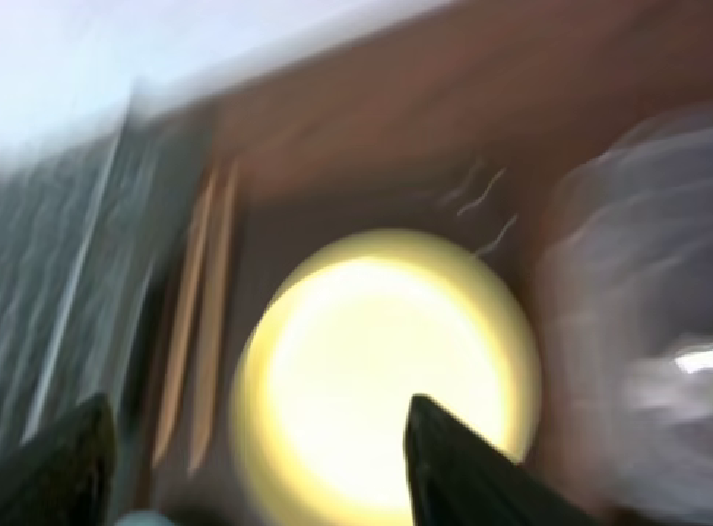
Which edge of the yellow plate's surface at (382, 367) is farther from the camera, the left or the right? left
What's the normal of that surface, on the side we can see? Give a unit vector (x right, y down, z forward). [-0.44, -0.28, -0.85]
